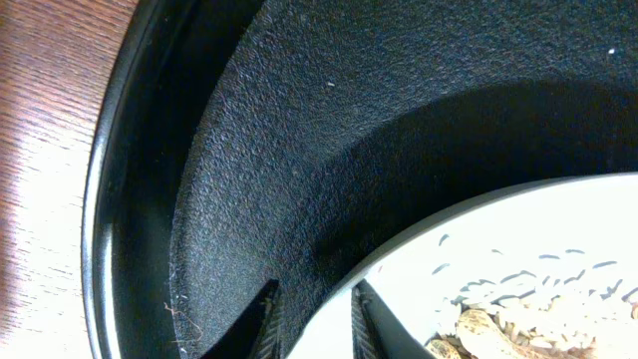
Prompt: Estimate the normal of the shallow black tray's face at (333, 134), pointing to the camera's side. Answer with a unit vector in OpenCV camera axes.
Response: x=-0.01, y=0.29, z=-0.96

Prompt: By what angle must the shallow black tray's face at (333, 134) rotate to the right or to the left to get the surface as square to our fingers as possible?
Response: 0 degrees

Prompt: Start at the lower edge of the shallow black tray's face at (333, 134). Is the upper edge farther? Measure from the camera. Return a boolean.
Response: false

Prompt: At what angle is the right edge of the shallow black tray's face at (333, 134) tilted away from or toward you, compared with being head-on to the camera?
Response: away from me by 2 degrees

